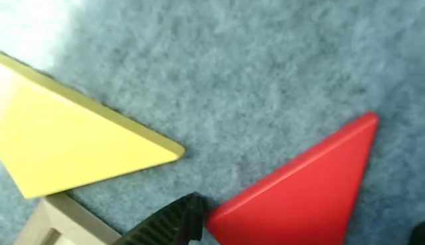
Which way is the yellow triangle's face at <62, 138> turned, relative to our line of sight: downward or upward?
down
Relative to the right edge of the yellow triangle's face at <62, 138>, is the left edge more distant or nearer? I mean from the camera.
more distant
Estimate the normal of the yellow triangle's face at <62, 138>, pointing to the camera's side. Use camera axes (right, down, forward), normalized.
(-0.18, 0.28, -0.94)
